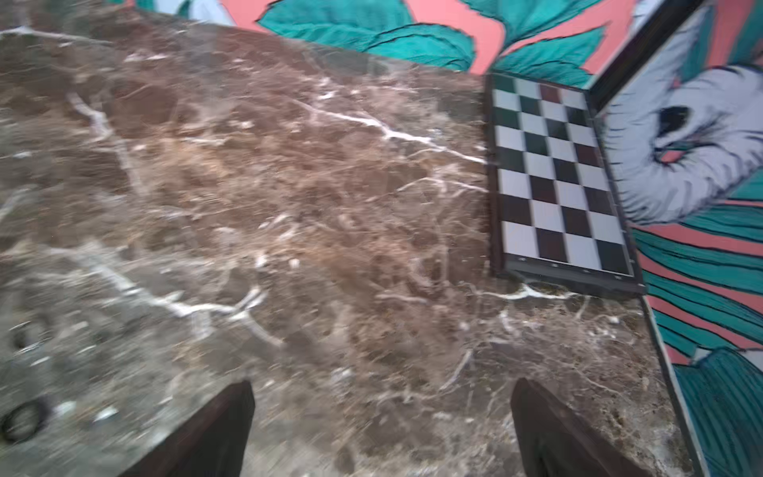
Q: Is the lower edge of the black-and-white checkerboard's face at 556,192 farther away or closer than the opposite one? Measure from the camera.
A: closer
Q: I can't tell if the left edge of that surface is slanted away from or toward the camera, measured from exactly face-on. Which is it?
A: toward the camera
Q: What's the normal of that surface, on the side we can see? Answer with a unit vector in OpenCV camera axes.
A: x=0.14, y=-0.45, z=-0.88
